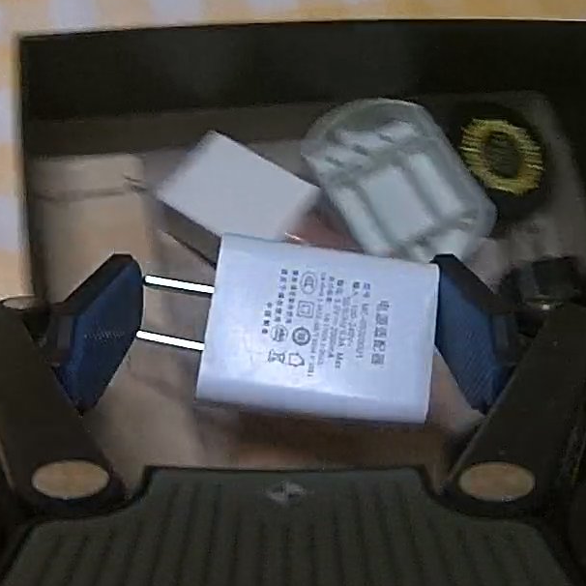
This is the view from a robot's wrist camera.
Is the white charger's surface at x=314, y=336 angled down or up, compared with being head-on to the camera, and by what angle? up by 8°
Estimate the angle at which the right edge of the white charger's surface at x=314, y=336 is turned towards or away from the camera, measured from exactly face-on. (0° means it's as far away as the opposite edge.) away by 1°
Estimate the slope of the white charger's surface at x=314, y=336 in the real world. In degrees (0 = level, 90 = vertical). 16°
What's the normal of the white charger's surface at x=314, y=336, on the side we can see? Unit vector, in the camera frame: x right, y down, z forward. [-0.01, -0.20, -0.98]
